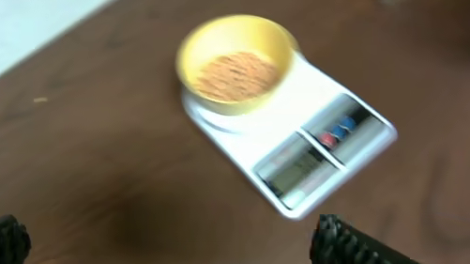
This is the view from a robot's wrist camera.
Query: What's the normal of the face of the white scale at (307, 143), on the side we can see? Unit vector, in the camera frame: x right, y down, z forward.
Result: [0.04, -0.43, -0.90]
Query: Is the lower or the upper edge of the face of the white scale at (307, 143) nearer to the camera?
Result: the lower edge
